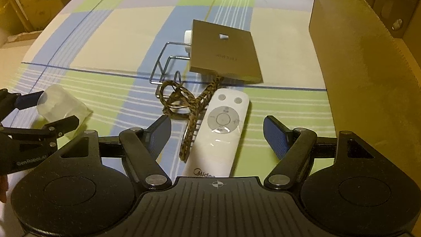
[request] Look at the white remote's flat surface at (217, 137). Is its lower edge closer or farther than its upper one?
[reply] Closer.
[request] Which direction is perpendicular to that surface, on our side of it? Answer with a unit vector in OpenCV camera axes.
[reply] (-0.08, -0.49, -0.87)
